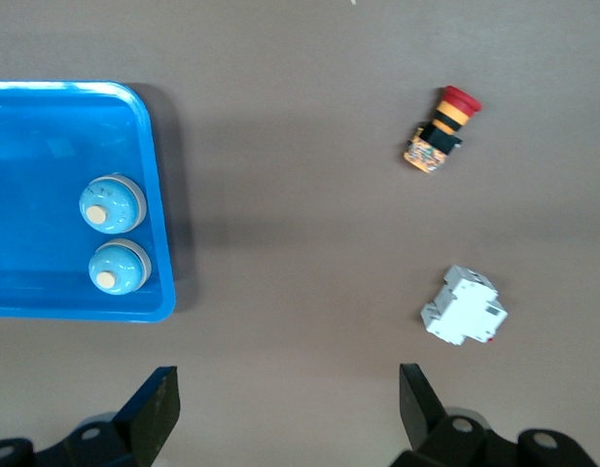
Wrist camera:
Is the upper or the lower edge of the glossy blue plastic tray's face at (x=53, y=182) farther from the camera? Lower.
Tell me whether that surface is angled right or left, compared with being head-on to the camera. Left.
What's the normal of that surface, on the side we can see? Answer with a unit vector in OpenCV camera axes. (-0.09, 0.36, -0.93)
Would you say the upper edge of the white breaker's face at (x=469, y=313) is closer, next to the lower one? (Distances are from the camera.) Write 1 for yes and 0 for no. 1
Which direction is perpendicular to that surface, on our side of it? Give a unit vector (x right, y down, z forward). (-0.09, 0.35, -0.93)
